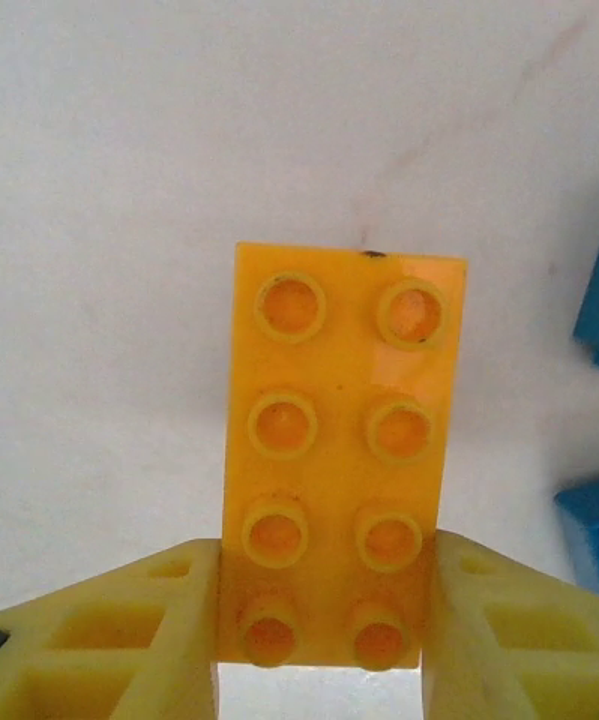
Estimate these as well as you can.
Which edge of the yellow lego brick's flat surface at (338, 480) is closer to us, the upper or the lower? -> The upper edge
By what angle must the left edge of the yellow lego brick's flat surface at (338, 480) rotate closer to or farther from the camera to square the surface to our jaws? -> 0 degrees
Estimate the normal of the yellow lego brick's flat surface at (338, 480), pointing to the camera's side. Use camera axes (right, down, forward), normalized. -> (-0.03, 0.14, -0.99)
